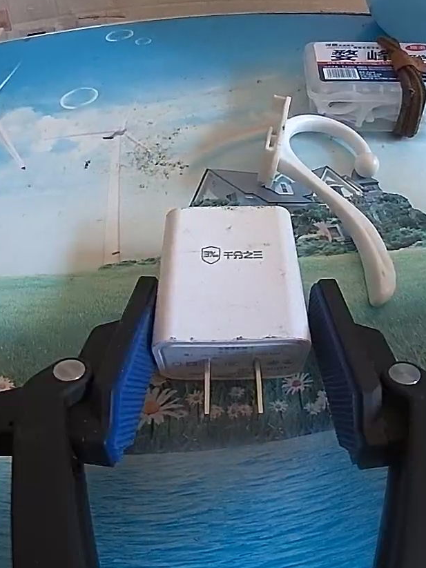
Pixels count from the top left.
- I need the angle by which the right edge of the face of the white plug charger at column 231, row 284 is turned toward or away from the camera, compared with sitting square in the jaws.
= 2° away from the camera
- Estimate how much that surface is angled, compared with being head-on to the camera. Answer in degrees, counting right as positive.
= 3
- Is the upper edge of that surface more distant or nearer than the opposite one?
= more distant
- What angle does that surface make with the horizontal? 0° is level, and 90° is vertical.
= 6°
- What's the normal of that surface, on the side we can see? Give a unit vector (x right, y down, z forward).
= [0.00, -0.47, -0.88]
